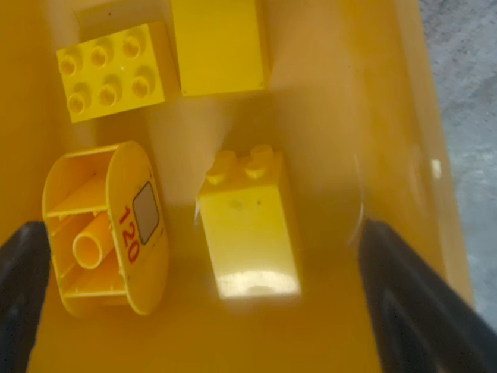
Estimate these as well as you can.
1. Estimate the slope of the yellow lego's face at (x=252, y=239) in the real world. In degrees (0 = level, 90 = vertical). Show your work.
Normal (right, down, forward): (-0.15, 0.43, -0.89)
Up: (-0.15, 0.39, -0.91)
Result: 2°
